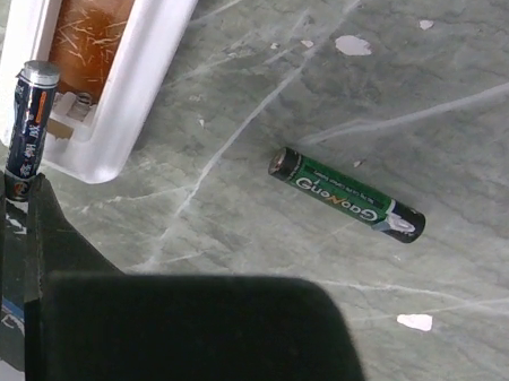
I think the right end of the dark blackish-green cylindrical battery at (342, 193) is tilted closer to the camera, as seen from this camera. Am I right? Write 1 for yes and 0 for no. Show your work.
Ends: right (422, 232); left (273, 159)
Axis, left to right (right, down, forward): [0.85, 0.44, 0.27]
Result: 0
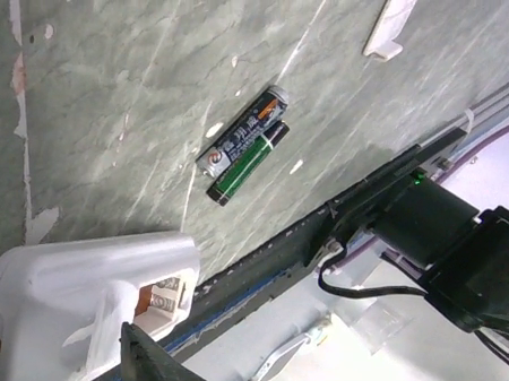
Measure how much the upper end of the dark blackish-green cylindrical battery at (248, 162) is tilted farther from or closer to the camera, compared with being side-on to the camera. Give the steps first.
Ends: upper (284, 123); lower (213, 199)
Axis, lower to upper (right, down, forward): [0.67, -0.74, -0.05]
Result: Closer by 1 degree.
